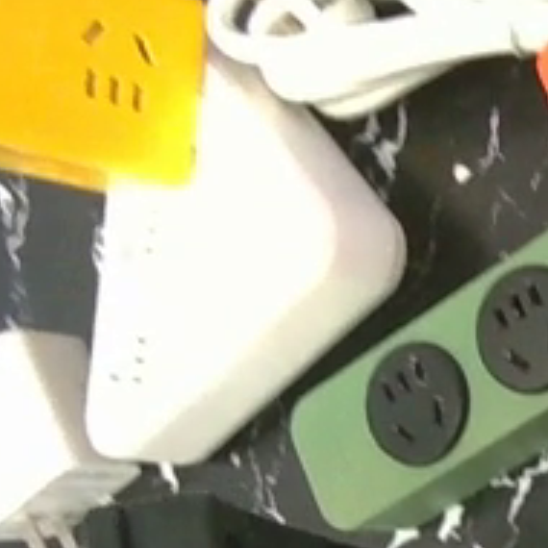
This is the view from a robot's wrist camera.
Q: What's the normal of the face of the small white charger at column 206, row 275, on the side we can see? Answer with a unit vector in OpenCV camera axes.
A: x=-0.79, y=-0.11, z=-0.60
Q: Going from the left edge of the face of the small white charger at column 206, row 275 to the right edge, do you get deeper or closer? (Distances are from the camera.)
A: Closer.
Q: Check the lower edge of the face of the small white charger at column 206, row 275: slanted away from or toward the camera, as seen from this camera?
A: Toward.
